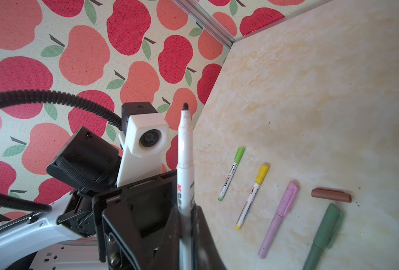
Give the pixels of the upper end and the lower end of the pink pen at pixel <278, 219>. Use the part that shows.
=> <295, 183> and <259, 257>
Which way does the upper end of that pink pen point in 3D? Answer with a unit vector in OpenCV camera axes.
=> x=0.42, y=-0.91, z=-0.07
